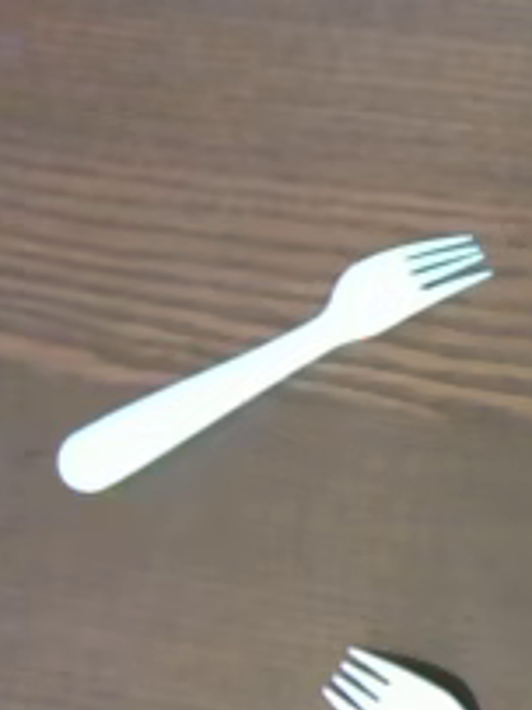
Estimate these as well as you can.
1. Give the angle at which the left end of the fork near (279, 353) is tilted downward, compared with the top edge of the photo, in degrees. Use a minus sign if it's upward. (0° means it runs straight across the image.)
30
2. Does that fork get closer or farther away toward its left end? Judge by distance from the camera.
farther away
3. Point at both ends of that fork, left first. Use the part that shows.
(61, 477) and (475, 242)
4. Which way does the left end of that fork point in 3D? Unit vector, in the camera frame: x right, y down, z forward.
(-0.80, 0.54, 0.26)
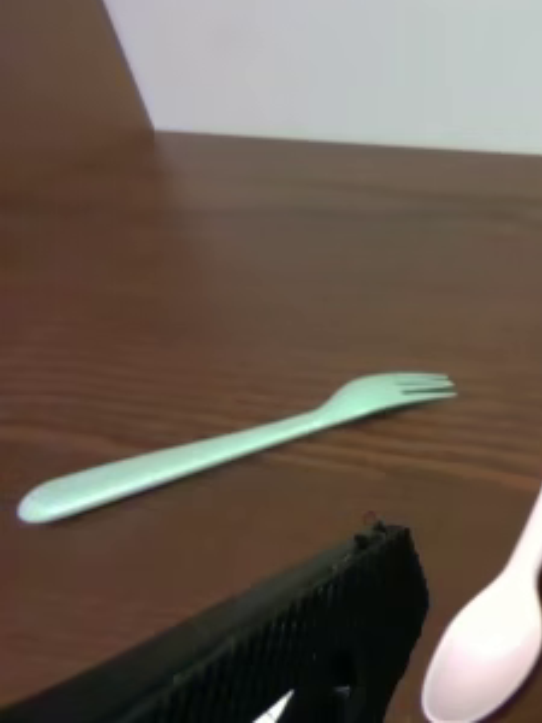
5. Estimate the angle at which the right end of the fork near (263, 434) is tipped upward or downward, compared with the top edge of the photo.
18° up
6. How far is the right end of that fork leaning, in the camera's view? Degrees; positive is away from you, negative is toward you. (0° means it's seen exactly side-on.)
-4
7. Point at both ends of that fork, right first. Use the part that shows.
(448, 373) and (18, 515)
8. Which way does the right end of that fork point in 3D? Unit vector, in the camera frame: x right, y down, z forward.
(0.95, -0.31, -0.04)
